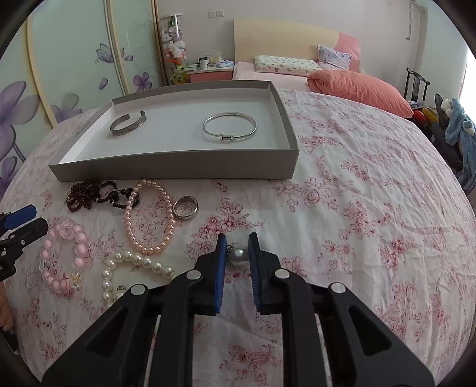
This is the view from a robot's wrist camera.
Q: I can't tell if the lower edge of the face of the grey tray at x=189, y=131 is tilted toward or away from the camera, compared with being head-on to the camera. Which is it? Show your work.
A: Normal (right, down, forward): x=-0.02, y=-0.61, z=-0.79
Result: toward the camera
